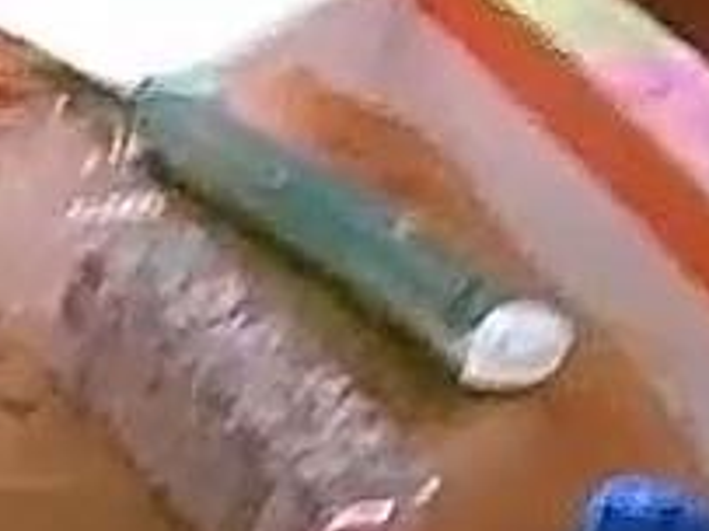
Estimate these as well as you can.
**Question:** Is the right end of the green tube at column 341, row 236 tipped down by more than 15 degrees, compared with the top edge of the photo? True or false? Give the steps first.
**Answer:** Ends: right column 551, row 388; left column 125, row 93
Result: True

